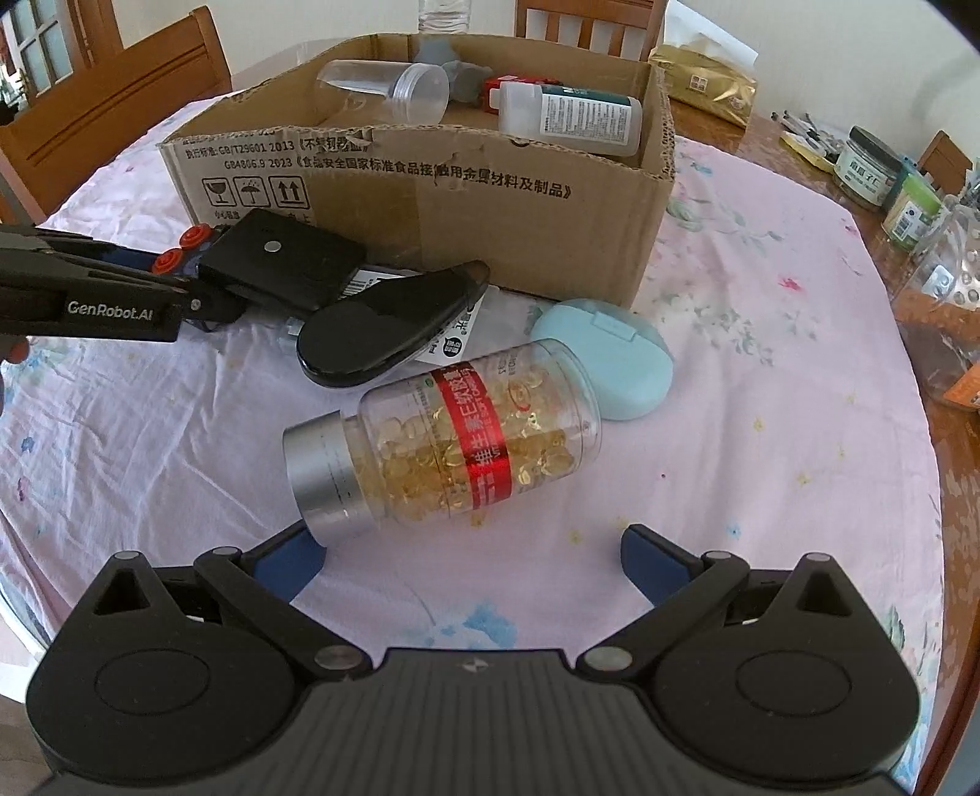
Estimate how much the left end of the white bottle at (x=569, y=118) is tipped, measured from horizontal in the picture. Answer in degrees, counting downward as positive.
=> -11
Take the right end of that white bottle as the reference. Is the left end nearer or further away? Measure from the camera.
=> nearer
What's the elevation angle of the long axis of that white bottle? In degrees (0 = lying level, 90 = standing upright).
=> 4°
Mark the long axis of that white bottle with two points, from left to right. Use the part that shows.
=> (x=497, y=107) and (x=640, y=134)
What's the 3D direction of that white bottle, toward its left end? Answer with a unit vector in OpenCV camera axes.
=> (-0.99, -0.10, -0.07)
